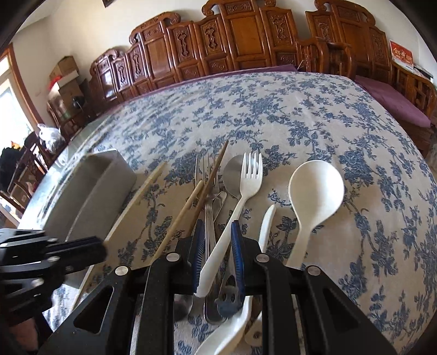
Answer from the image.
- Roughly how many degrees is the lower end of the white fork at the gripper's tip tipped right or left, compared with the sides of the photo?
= left by 24 deg
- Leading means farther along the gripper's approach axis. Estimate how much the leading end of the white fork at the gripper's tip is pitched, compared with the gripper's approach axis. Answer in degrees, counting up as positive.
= 38
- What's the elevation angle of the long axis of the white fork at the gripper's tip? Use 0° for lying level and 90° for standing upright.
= 3 deg
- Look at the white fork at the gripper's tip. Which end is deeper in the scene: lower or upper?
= the upper end
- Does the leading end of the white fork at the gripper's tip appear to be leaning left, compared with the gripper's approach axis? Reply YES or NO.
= NO
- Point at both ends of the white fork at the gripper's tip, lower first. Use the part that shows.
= (197, 296) and (260, 153)
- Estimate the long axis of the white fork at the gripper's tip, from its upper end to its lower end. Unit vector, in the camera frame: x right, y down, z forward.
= [-0.40, 0.71, -0.58]
